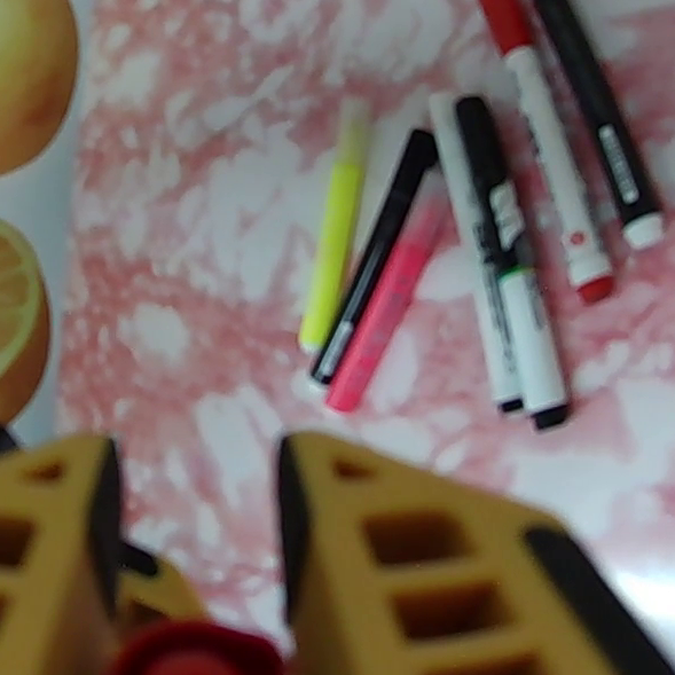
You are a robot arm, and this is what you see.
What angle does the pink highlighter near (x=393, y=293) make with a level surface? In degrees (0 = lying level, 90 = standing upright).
2°

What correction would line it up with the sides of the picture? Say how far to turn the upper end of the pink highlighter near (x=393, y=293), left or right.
turn it left by 24°

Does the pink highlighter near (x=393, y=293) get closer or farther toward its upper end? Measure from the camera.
closer

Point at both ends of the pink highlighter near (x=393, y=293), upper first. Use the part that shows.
(x=444, y=172) and (x=337, y=411)

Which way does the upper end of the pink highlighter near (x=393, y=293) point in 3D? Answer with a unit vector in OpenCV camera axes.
[0.37, -0.85, -0.38]

